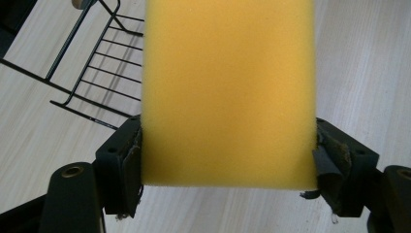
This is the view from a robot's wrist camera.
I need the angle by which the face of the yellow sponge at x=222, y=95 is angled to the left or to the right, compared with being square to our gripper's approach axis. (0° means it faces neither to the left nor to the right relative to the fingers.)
Left by 2 degrees.
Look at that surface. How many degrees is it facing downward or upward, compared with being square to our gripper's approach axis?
Up by 20 degrees.
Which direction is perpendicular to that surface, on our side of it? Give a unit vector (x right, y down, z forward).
[-0.04, -0.05, -1.00]
